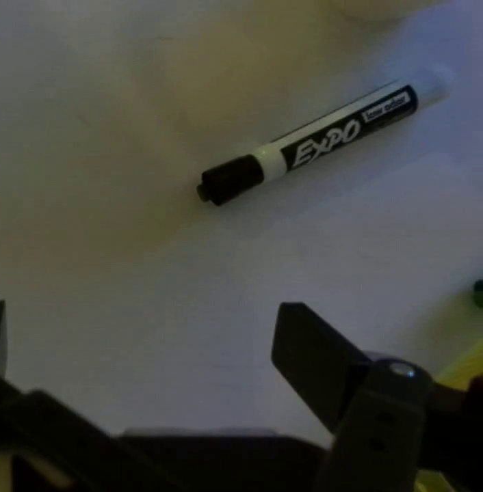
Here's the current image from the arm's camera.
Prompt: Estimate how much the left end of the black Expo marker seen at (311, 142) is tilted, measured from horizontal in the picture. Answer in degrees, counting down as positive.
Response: 26

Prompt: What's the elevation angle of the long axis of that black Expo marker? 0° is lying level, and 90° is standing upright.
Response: 1 degree

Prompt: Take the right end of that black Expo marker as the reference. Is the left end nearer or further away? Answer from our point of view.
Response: Nearer

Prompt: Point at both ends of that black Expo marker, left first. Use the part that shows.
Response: (199, 195) and (452, 74)

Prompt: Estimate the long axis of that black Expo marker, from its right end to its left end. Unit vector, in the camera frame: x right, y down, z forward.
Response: [-0.85, 0.43, -0.29]

